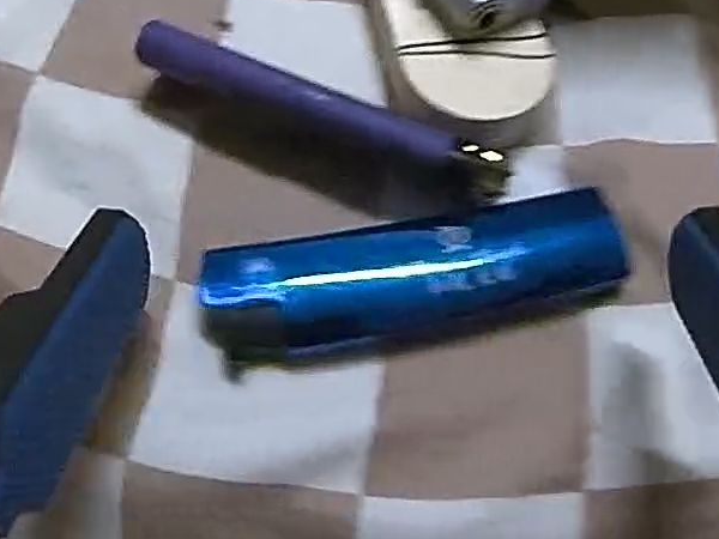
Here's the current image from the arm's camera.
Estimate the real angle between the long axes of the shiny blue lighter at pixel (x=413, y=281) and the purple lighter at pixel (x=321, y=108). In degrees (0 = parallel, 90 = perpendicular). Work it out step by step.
Ends: right (x=620, y=227); left (x=202, y=320)
Axis, left to right (right, down, forward): (0.97, -0.20, 0.13)
Other ends: right (x=508, y=175); left (x=137, y=35)
Other axis, left to right: (0.93, 0.35, -0.03)
Result: 34°
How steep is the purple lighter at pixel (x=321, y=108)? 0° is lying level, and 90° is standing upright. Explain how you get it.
Ends: left (x=137, y=35); right (x=508, y=175)
Axis, right to left (right, down, forward): (-0.93, -0.35, 0.03)
Up: (0.02, -0.30, -0.95)
Result: 4°
